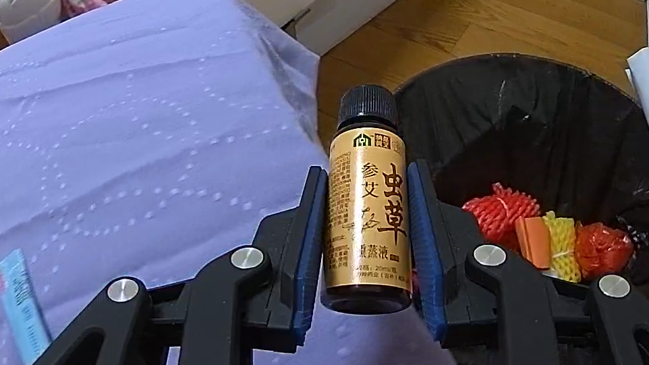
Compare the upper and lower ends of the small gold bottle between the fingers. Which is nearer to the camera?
The lower end.

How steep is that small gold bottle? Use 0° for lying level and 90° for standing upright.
0 degrees.

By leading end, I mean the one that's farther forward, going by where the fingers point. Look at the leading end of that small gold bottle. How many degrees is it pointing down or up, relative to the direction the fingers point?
29 degrees up.

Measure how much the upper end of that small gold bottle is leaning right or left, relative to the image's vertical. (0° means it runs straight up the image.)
2 degrees right.

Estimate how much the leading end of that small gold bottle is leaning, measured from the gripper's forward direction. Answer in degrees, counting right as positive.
2

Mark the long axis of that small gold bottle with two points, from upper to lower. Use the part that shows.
x=372, y=85 and x=364, y=313

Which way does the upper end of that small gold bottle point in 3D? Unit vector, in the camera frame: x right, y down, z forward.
(0.10, -0.85, 0.51)

